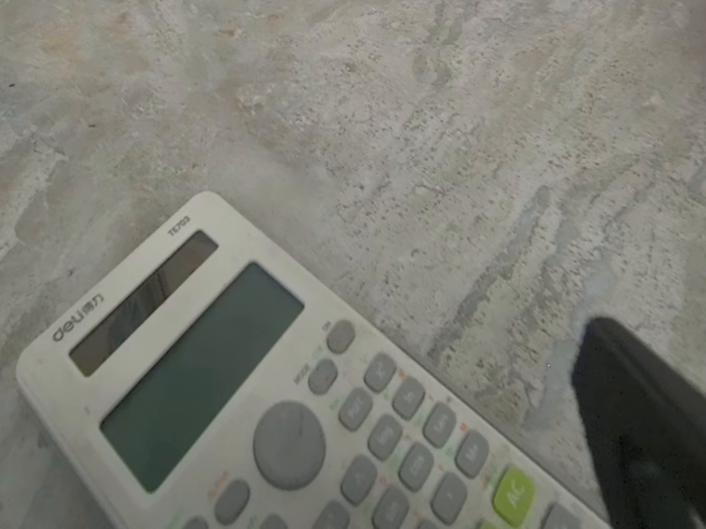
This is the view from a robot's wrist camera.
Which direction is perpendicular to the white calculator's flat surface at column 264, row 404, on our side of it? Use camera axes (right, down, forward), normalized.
x=0.06, y=-0.52, z=-0.85
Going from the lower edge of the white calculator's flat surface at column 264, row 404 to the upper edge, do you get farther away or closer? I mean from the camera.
Farther away.
